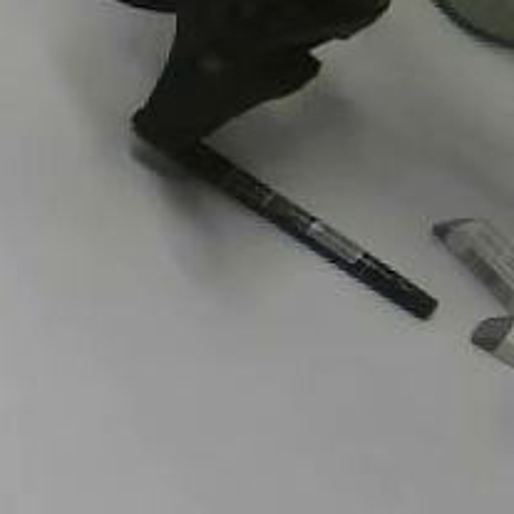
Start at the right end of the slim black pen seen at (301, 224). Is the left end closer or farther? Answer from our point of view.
farther
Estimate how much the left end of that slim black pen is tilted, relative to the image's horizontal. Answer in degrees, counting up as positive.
34
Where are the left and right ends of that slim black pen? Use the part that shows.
(177, 142) and (434, 313)
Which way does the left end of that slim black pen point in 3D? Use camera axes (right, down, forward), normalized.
(-0.77, -0.60, 0.21)
